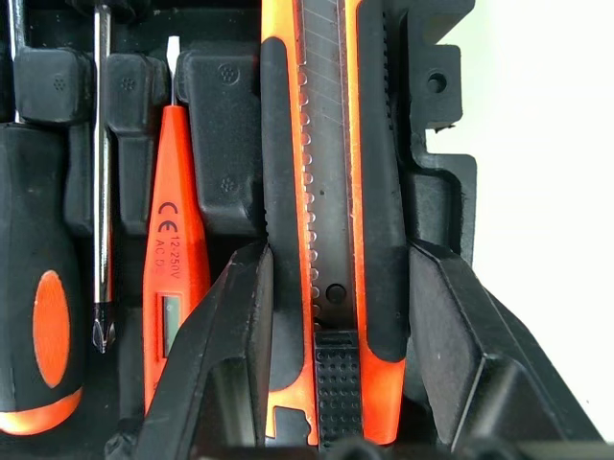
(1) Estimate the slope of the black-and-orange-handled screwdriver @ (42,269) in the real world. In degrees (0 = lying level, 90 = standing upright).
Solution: 1°.
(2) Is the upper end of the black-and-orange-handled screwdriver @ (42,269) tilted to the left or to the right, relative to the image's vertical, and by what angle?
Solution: 4° left.
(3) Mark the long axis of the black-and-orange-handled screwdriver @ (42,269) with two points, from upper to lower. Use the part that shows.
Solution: (32,115) and (52,428)
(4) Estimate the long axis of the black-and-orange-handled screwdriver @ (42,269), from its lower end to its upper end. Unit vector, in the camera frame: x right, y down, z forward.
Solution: [-0.08, -1.00, 0.02]
